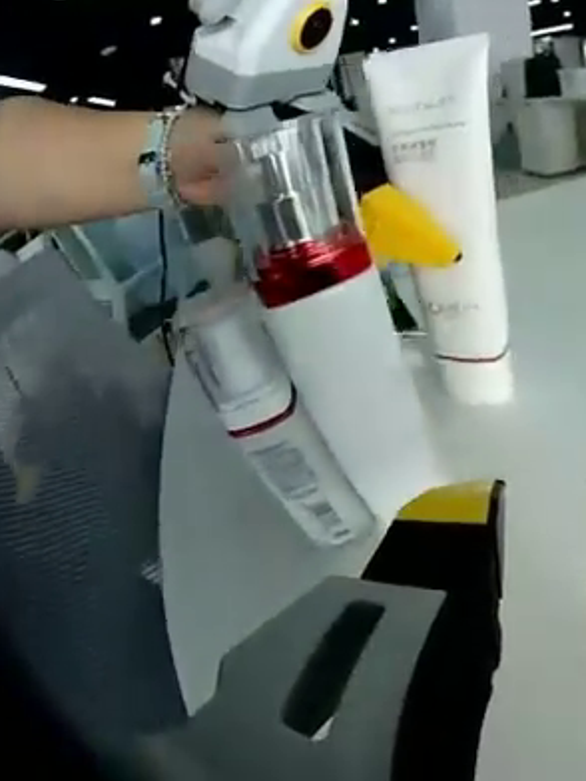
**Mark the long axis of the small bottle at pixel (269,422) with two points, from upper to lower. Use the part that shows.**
(204,291) and (354,541)

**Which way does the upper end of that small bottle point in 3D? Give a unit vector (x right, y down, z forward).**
(-0.43, -0.80, -0.42)

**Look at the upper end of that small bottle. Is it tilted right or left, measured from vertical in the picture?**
Left.

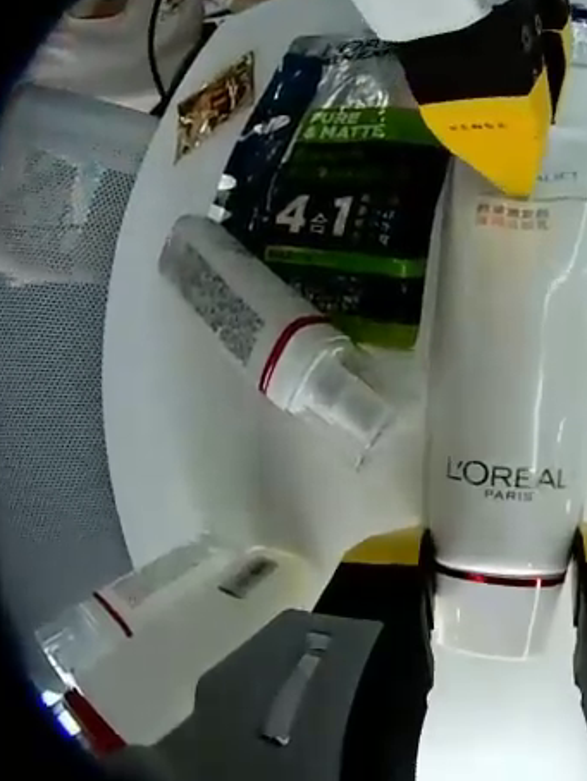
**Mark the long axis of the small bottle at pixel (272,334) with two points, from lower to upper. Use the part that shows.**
(378,441) and (182,217)

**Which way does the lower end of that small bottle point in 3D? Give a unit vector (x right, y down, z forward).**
(0.67, 0.67, -0.30)

